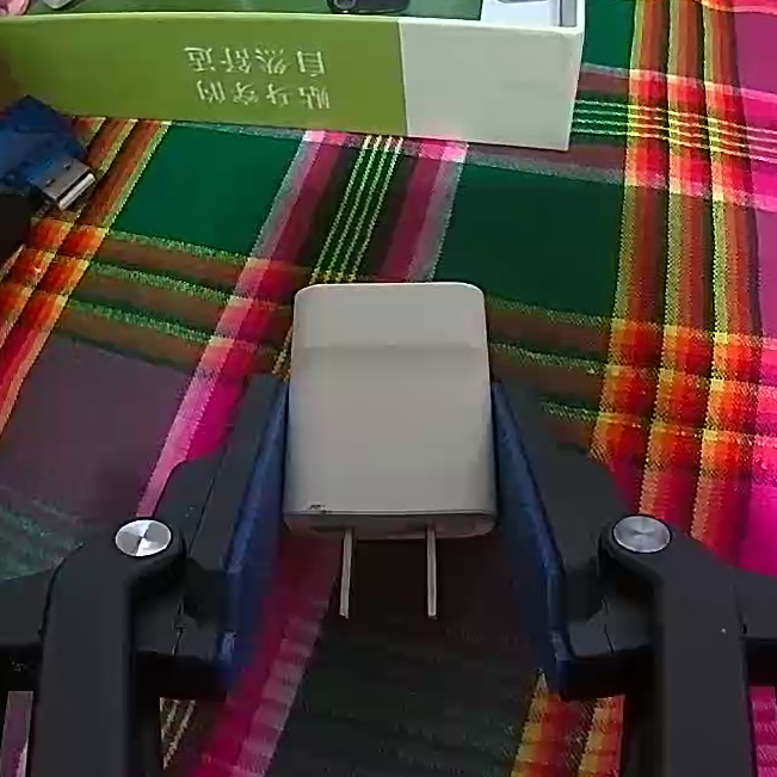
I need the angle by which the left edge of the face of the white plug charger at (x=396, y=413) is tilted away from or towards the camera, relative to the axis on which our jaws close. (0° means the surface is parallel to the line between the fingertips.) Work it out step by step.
Normal (right, down, forward): (-0.03, -0.37, -0.93)
Line between the fingertips: (1.00, 0.00, 0.01)
Result: 3 degrees away.
